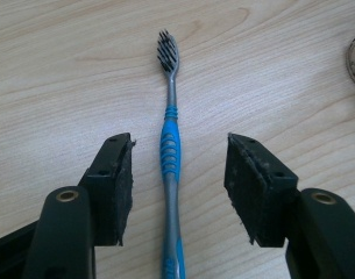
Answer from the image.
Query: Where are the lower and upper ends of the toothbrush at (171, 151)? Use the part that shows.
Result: (171, 278) and (171, 30)
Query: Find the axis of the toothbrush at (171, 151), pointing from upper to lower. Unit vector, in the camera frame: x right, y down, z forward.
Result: (0.01, 0.93, -0.36)
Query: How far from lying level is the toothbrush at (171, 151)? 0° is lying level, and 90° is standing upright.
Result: 2°
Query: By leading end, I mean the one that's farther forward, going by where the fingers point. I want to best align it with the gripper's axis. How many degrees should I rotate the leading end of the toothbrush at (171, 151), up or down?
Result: Turn it down by 52°
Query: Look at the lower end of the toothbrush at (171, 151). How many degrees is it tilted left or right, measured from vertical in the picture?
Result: 0°
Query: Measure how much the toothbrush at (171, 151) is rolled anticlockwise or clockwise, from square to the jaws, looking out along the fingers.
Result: Clockwise by 2°
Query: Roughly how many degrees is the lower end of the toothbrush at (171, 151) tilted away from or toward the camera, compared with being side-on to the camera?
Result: Toward by 23°
